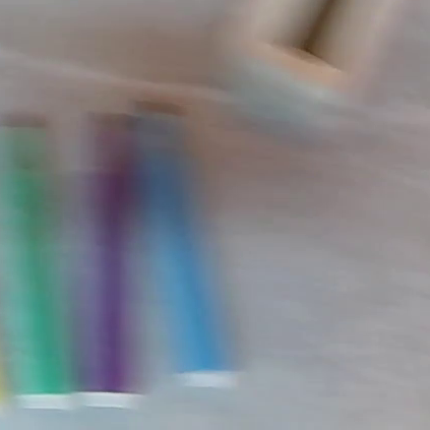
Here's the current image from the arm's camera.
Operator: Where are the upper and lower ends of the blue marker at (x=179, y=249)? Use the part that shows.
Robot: (x=153, y=104) and (x=205, y=389)
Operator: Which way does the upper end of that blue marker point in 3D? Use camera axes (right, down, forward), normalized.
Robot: [-0.19, -0.94, 0.28]
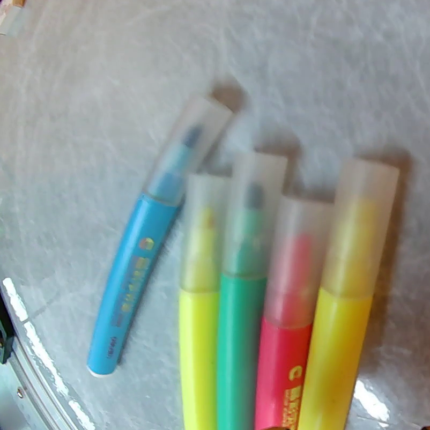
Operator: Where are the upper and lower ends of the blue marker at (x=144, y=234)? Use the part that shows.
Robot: (x=213, y=99) and (x=99, y=377)
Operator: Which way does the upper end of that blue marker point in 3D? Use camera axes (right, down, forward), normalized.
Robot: [0.46, -0.82, -0.34]
